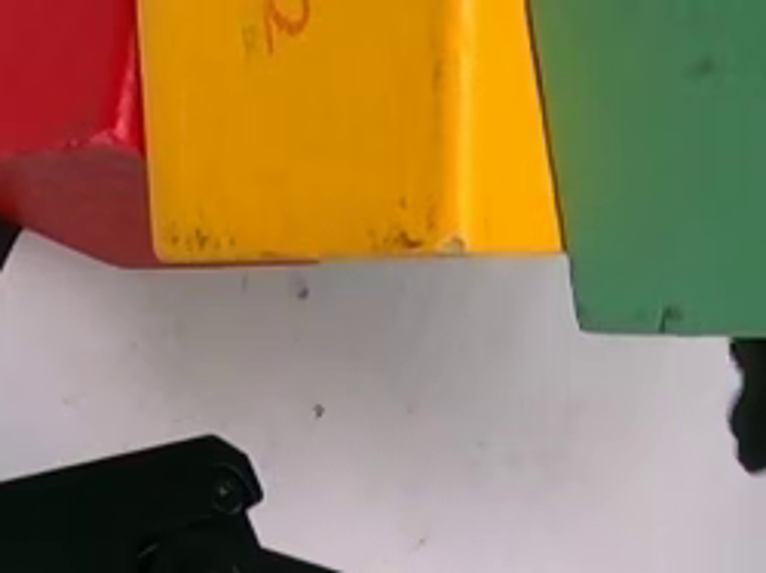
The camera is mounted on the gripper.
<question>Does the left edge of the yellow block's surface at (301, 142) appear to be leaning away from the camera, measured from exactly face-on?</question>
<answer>yes</answer>
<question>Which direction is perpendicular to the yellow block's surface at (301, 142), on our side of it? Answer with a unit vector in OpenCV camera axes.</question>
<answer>(-0.59, 0.04, -0.81)</answer>
